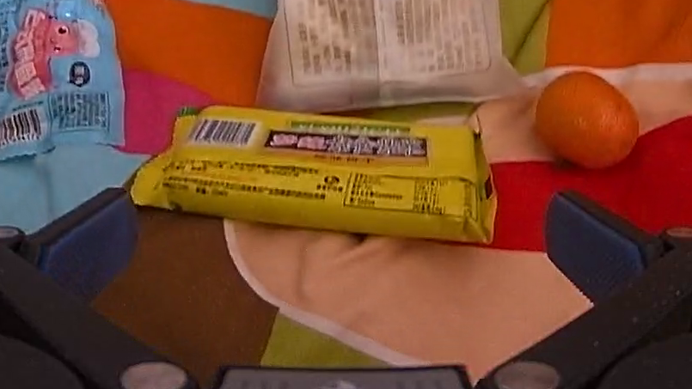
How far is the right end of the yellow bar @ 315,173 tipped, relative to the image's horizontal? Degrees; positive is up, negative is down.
-6
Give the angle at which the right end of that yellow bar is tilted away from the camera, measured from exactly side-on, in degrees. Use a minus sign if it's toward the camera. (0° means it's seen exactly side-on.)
-12
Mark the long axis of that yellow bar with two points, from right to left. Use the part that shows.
497,188 and 134,152
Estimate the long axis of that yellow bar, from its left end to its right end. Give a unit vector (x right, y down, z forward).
[0.98, 0.10, -0.15]
